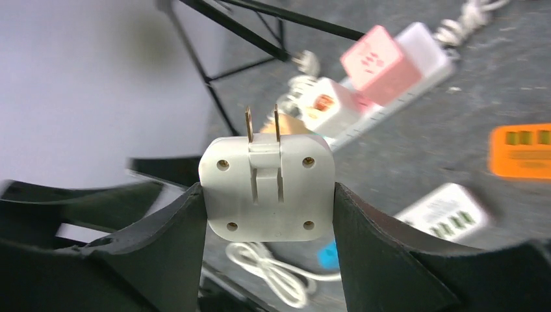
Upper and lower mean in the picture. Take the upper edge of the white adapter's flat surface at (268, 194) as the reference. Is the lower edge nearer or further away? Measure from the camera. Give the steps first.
Normal (right, down, forward): x=-0.02, y=0.40, z=-0.92
Result: further away
